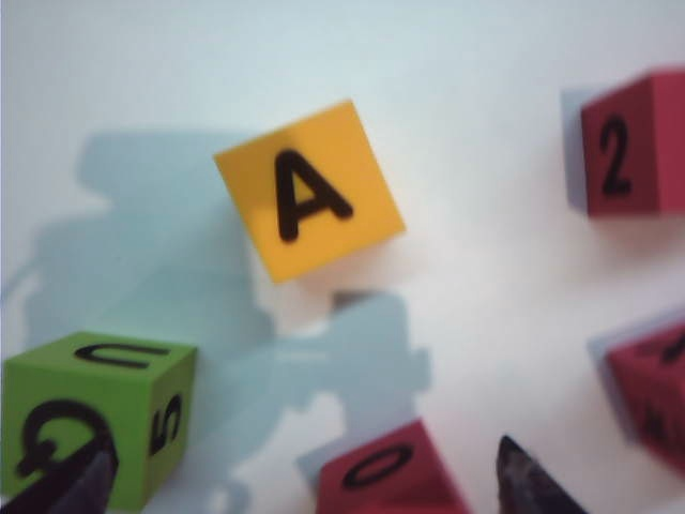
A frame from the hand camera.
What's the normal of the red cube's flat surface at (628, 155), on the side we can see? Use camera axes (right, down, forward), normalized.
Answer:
(-1.00, 0.10, 0.01)
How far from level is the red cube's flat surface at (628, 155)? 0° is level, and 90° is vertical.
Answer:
89 degrees.
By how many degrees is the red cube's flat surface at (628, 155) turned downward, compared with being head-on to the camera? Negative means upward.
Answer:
5
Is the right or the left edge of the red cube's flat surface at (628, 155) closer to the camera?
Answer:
Right.
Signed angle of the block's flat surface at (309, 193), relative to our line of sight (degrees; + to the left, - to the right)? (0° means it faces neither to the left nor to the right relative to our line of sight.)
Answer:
5
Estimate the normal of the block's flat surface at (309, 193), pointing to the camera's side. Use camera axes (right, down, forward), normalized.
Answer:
(-0.02, 0.06, -1.00)
